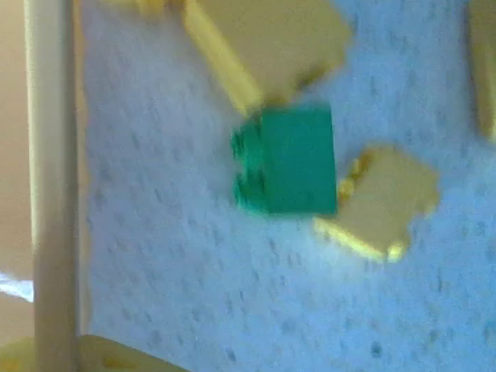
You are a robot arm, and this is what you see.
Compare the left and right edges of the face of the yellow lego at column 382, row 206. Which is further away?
Right.
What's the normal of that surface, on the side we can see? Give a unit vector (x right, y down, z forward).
x=0.19, y=-0.02, z=-0.98
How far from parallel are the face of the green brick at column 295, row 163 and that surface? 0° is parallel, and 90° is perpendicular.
1 degree.
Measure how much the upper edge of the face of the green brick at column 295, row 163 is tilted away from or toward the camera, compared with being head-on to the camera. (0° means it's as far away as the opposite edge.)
3 degrees away.
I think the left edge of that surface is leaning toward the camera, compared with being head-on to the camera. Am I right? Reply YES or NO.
YES
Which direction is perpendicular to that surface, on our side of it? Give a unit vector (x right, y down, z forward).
x=0.18, y=-0.01, z=-0.98
